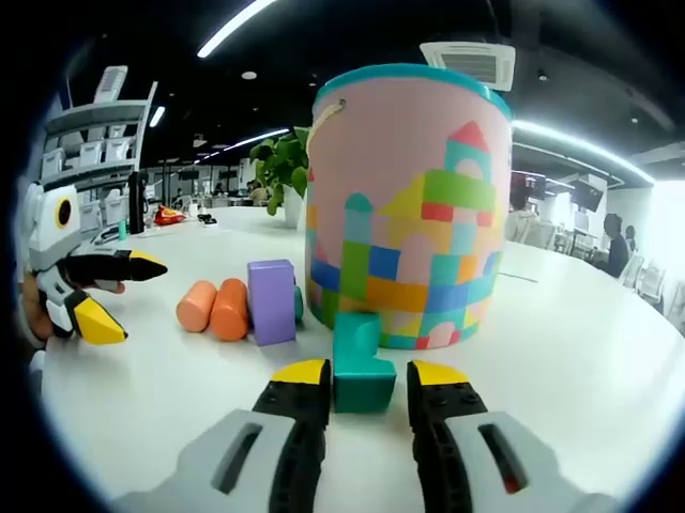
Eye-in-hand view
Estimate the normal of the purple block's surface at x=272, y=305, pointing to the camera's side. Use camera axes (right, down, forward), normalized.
(0.38, 0.25, -0.89)
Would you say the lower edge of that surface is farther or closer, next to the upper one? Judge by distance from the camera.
farther
